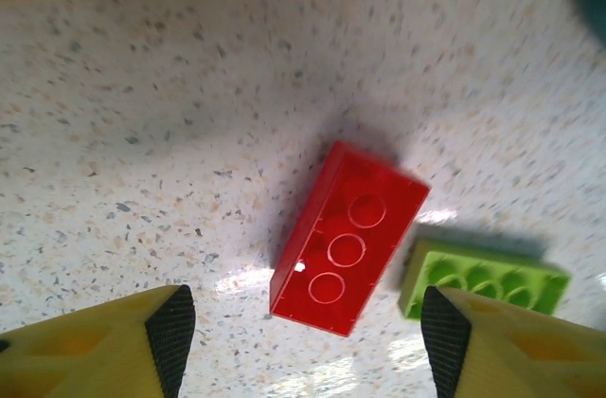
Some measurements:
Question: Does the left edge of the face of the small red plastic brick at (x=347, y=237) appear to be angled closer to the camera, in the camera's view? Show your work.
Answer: Normal (right, down, forward): x=0.10, y=0.33, z=-0.94
Result: yes

